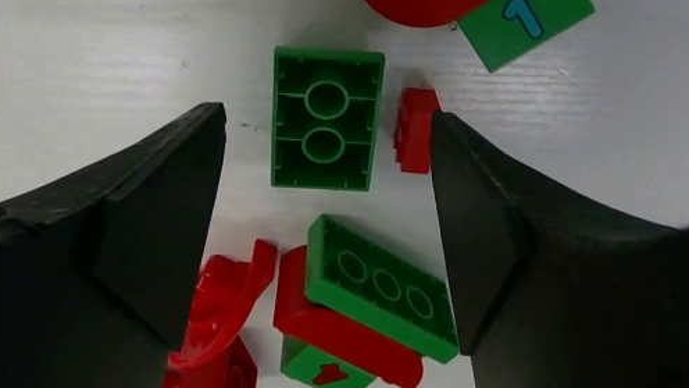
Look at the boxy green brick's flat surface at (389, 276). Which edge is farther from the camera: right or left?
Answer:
right
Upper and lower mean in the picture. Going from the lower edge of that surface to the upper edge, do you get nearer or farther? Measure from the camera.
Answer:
farther
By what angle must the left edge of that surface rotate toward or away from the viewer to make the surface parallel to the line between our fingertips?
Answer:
turn it 36 degrees away from the viewer
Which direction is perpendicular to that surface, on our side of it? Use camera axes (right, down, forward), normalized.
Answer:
x=0.60, y=-0.60, z=-0.53
